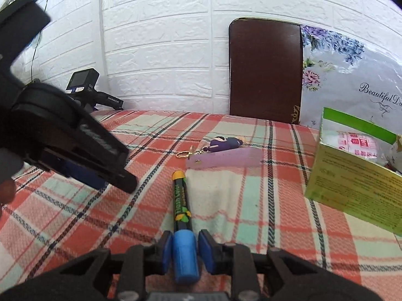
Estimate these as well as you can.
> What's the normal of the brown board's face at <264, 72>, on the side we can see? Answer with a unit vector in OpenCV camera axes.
[-0.32, 0.38, -0.87]
